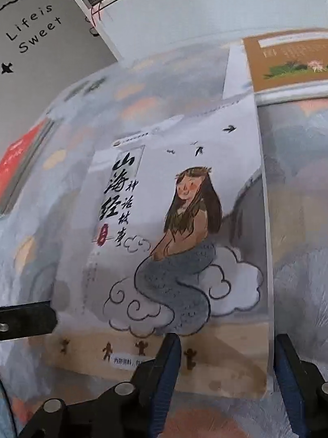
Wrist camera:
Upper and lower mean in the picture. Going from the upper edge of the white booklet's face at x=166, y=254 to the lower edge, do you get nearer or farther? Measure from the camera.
nearer
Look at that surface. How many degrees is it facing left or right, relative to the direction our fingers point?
21 degrees left
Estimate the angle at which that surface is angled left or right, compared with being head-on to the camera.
33 degrees left
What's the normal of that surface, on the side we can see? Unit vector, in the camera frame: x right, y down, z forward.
[-0.50, -0.48, -0.72]
